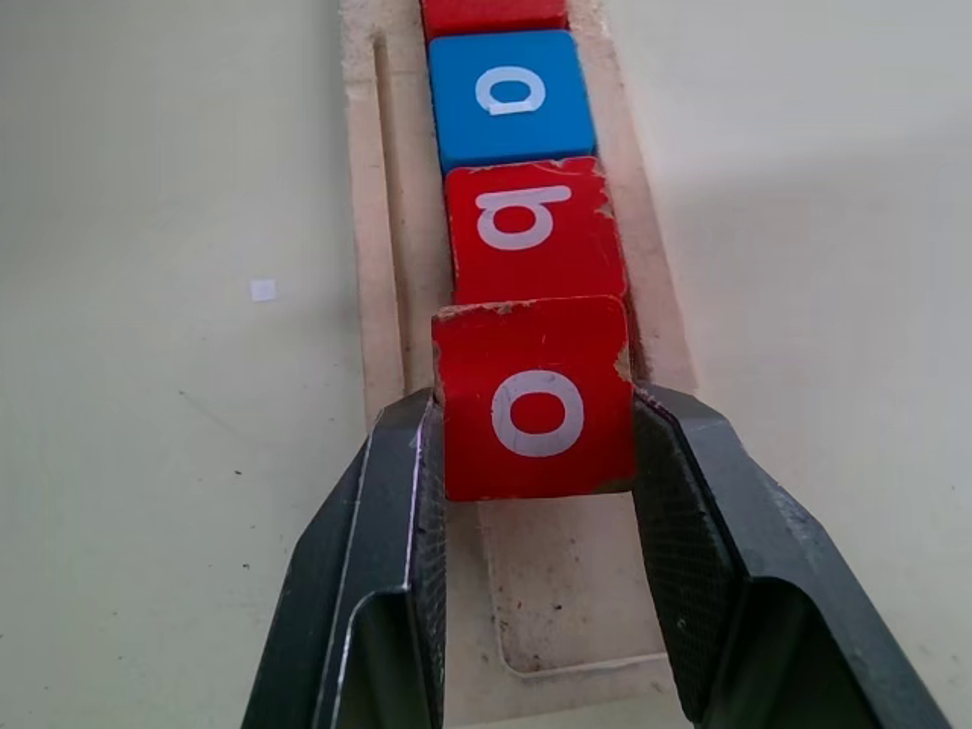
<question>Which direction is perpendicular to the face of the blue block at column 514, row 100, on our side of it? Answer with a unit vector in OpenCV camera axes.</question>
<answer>x=0.04, y=-0.27, z=-0.96</answer>
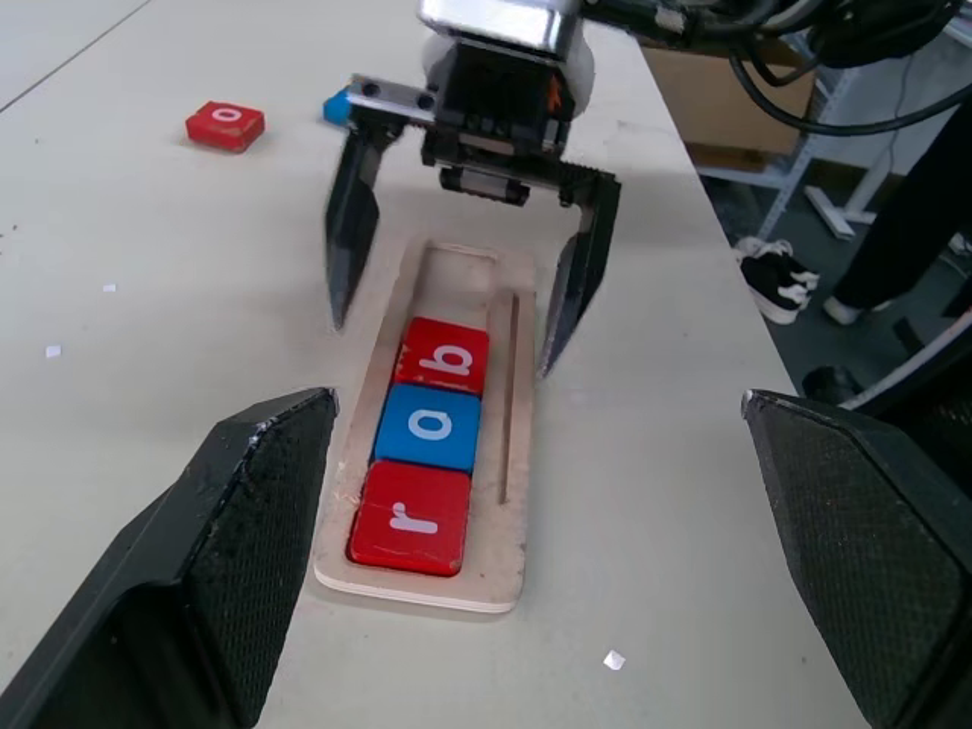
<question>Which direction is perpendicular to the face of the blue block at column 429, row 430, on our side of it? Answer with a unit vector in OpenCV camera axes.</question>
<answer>x=0.15, y=-0.68, z=-0.72</answer>
